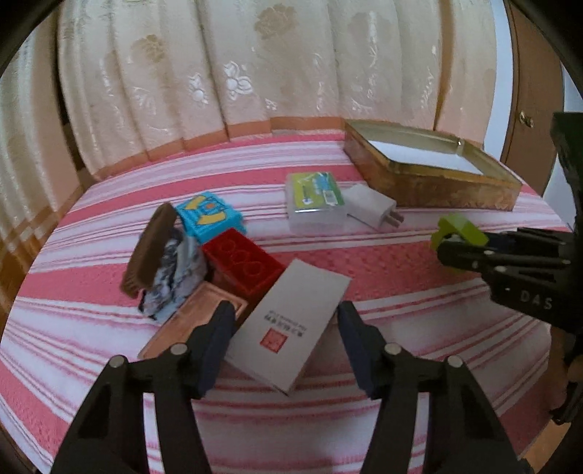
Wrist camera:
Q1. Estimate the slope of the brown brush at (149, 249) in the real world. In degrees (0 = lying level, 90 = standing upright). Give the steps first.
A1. Ends: upper (170, 202); lower (133, 298)
Axis, lower to upper (right, down, forward): (-0.14, -0.67, 0.73)
Up: (-0.04, -0.74, -0.67)
Result: 1 degree

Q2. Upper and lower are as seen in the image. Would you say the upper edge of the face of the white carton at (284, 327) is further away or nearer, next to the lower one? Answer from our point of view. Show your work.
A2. Normal (right, down, forward): (-0.06, -0.76, -0.65)
Result: further away

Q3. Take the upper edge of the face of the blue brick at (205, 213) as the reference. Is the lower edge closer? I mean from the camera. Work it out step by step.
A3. Normal (right, down, forward): (-0.02, -0.75, -0.66)
Result: yep

